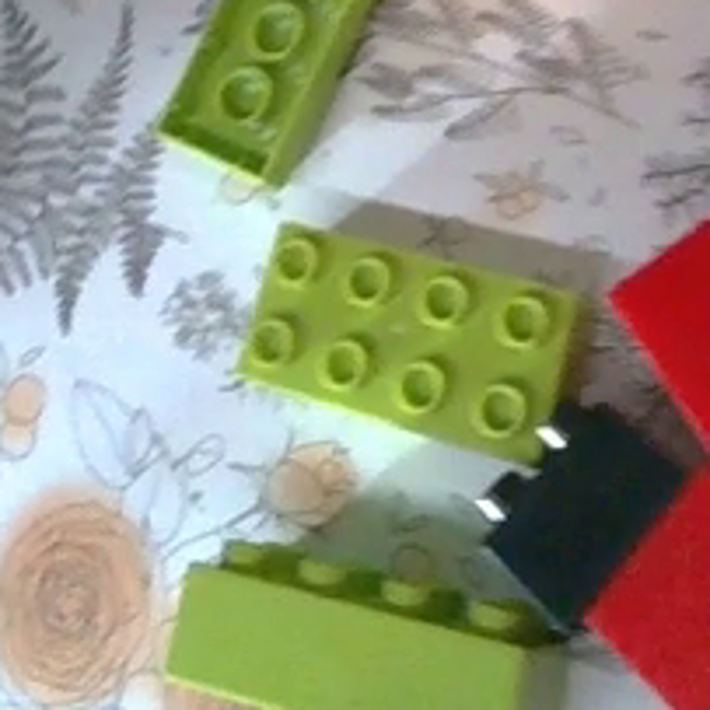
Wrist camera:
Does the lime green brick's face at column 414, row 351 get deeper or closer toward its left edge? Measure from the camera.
Deeper
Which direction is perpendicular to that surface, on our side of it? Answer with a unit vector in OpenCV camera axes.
x=-0.37, y=-0.15, z=-0.92
